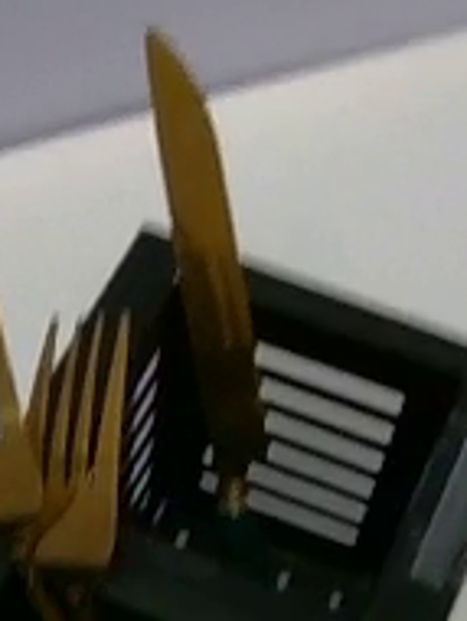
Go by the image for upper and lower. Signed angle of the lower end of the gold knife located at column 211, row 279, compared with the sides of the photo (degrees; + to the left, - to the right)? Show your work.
Ends: lower column 253, row 512; upper column 165, row 27
Result: -10

